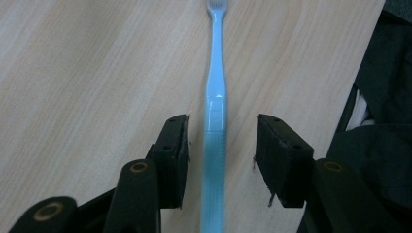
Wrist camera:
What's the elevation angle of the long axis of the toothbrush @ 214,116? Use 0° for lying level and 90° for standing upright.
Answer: 1°
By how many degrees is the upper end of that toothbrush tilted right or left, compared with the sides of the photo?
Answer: Right by 1°
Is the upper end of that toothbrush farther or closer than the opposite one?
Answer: Farther
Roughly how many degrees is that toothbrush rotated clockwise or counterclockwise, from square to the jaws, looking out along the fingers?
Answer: Clockwise by 2°
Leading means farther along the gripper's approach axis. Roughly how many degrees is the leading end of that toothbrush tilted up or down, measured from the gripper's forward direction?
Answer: Up by 65°
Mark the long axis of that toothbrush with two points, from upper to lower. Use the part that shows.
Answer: 217,0 and 212,232
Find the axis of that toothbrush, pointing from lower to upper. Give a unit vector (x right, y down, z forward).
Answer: x=0.02, y=-0.99, z=0.13
